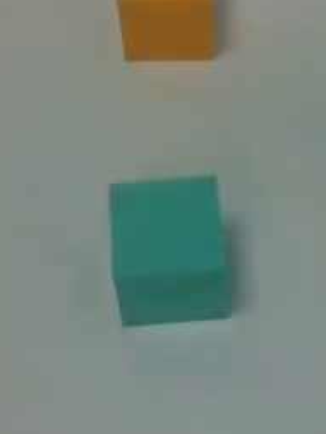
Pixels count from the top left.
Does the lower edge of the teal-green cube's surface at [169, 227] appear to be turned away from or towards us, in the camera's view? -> towards
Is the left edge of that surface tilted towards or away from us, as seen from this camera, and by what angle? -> 2° away
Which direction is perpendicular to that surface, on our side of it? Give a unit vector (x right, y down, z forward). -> (-0.03, -0.52, -0.85)
